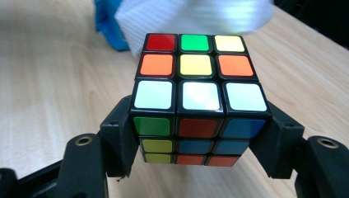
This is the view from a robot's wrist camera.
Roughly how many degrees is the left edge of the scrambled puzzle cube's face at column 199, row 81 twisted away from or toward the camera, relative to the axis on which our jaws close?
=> toward by 2°
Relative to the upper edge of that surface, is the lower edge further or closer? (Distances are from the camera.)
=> closer
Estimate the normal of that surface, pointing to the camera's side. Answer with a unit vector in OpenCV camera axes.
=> x=0.05, y=-0.54, z=-0.84
